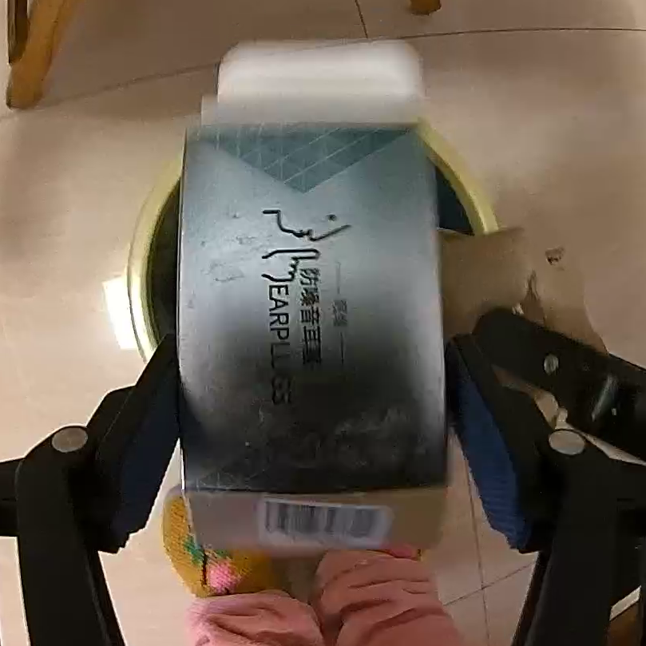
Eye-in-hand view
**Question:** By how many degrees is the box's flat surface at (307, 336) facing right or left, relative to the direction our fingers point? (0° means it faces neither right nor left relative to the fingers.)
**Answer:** Right by 1°.

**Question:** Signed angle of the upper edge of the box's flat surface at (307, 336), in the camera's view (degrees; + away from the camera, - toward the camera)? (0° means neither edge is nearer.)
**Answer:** -6

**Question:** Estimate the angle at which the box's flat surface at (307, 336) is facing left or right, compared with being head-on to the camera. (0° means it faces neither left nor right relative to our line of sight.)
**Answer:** Right by 1°.

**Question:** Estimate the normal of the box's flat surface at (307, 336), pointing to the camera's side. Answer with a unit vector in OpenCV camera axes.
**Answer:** x=0.04, y=0.08, z=-1.00

